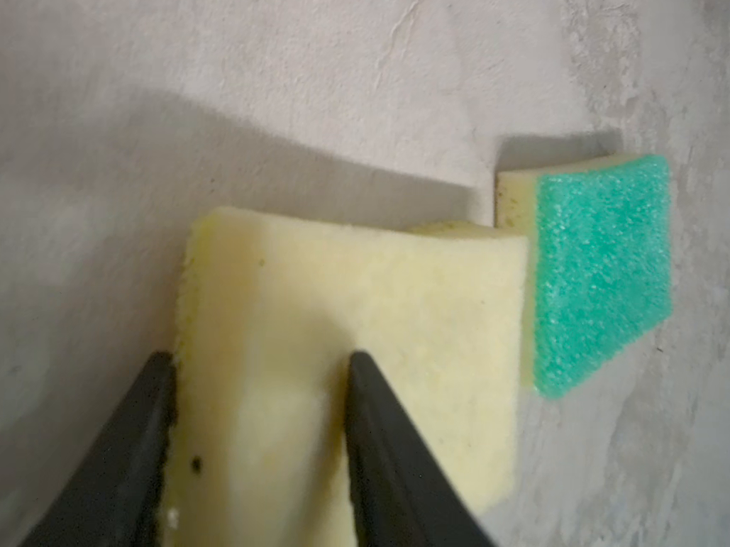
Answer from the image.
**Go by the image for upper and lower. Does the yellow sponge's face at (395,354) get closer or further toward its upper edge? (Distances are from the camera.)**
closer

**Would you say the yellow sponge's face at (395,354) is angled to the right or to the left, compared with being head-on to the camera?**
right

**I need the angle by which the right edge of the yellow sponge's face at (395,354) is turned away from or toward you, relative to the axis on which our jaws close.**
38° away

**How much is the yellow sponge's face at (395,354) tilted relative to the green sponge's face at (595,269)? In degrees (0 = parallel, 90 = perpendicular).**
3°

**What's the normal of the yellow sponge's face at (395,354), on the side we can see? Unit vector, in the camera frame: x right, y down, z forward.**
(0.75, 0.20, -0.63)

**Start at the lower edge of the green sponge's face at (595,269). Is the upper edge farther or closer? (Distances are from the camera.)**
closer

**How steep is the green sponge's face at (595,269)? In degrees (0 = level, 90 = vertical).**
1°

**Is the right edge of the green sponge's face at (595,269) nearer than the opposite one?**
nope

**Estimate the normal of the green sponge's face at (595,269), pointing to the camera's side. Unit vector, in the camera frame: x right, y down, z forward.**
(0.71, 0.22, -0.67)

